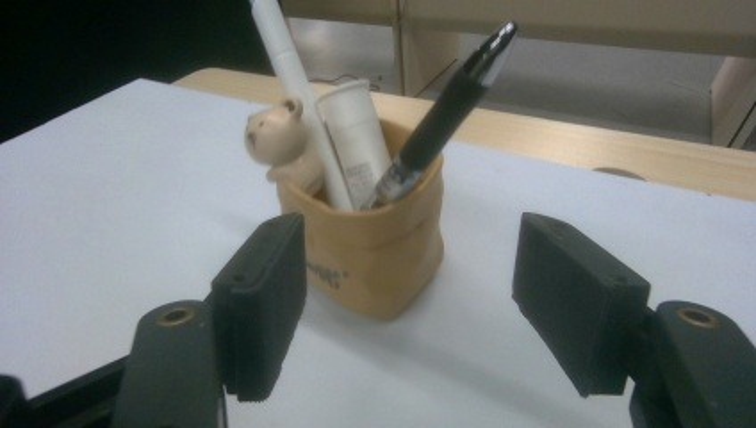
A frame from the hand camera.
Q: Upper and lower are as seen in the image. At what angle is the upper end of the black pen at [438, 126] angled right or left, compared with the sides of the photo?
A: 37° right.
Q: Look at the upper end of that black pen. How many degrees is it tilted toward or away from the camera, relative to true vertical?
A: 3° away from the camera.
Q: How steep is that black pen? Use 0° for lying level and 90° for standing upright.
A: 55°.
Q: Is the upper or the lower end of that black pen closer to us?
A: The upper end.
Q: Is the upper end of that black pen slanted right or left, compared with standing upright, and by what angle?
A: 34° right.
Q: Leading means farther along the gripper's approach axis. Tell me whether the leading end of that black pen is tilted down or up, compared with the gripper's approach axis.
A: Down.
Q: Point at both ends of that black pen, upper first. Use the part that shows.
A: [515, 24] and [371, 214]
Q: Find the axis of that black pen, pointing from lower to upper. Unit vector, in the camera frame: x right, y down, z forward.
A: x=0.49, y=-0.63, z=-0.60
